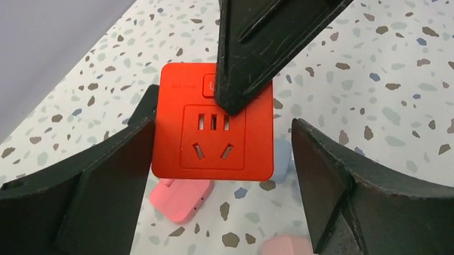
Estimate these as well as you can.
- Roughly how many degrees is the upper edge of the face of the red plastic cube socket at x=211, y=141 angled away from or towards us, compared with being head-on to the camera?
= away by 4°
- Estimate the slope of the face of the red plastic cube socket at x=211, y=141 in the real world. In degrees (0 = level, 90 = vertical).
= 23°
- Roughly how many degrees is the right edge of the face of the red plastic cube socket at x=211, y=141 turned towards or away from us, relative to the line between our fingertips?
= towards by 4°
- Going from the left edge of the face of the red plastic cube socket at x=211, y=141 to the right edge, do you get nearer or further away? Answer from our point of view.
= nearer
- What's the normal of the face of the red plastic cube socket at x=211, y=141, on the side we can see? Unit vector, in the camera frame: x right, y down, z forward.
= x=-0.09, y=-0.11, z=-0.99
